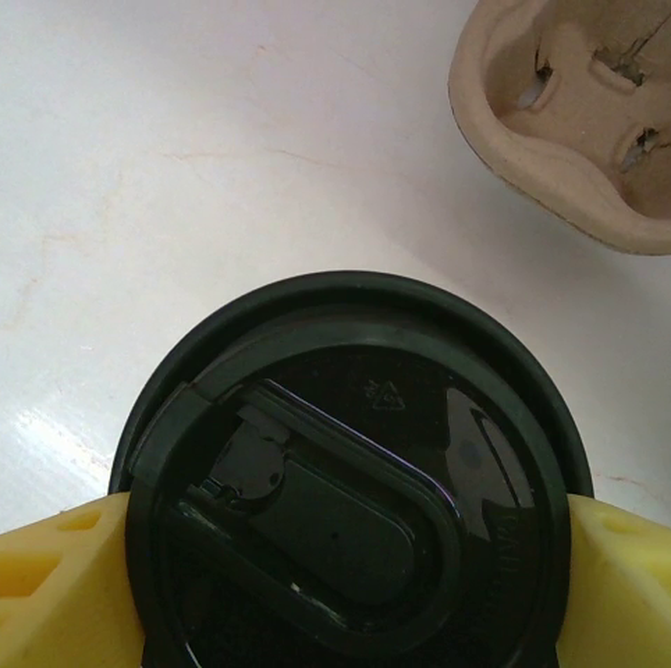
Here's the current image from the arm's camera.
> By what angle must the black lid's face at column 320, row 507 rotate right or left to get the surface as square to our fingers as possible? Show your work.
Normal (right, down, forward): x=-0.02, y=-0.10, z=-1.00
Fingers: x=0.02, y=-0.45, z=0.89
Result: 0°.
